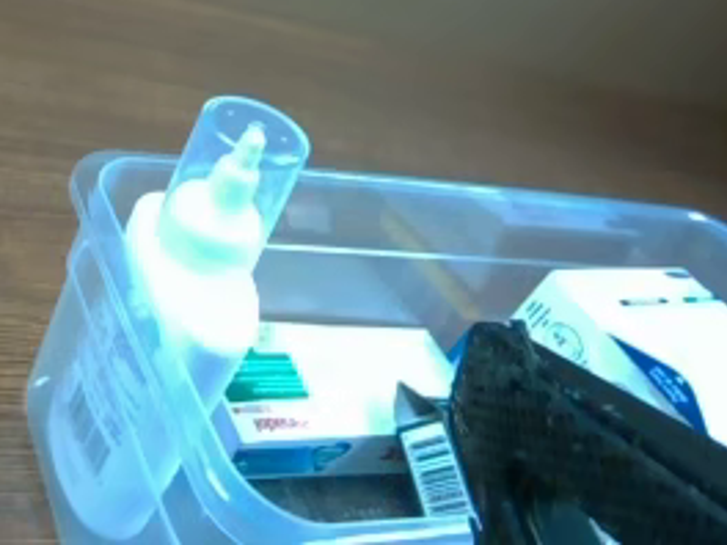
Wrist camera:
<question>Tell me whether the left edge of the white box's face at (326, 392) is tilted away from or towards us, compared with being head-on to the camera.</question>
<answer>towards</answer>
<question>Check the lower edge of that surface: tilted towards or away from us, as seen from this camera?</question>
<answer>towards</answer>
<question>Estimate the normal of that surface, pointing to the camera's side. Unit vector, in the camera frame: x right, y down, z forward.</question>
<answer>x=0.48, y=-0.69, z=-0.54</answer>
